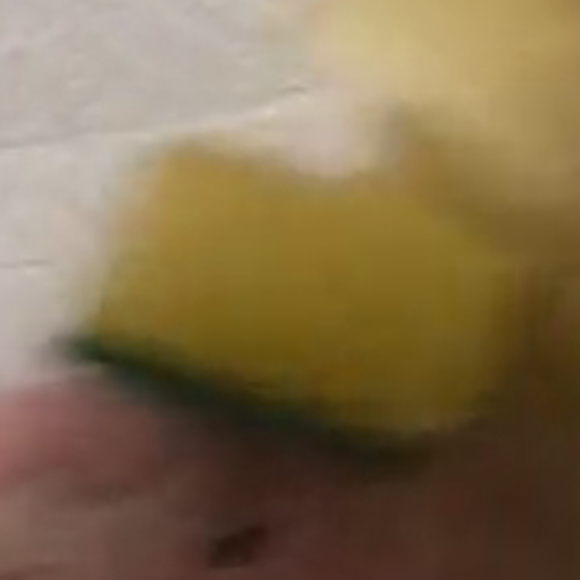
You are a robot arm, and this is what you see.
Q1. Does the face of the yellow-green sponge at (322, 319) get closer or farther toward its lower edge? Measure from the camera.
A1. farther

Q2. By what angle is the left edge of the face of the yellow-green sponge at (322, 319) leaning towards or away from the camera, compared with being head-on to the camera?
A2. 11° away from the camera

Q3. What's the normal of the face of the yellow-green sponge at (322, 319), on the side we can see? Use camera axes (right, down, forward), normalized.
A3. x=-0.20, y=0.19, z=-0.96

